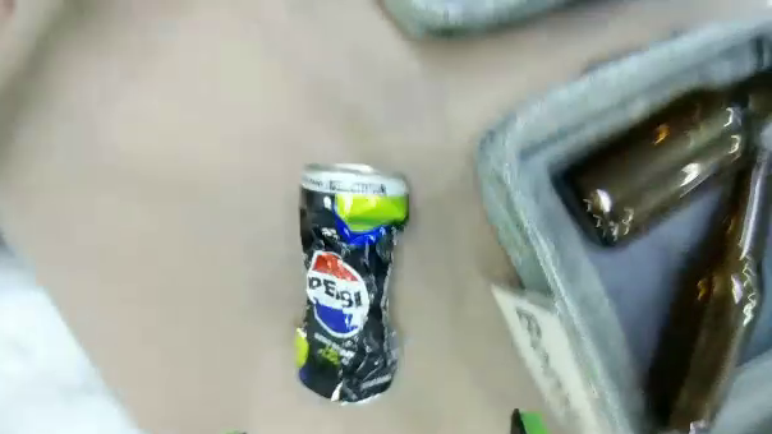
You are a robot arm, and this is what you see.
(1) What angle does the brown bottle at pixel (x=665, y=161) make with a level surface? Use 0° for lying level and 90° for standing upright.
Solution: 2 degrees
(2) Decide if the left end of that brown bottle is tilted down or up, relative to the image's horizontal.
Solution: Down
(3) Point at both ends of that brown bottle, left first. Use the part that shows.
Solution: (x=580, y=221) and (x=746, y=100)
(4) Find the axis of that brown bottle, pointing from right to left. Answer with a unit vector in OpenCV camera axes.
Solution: (-0.78, 0.60, 0.20)
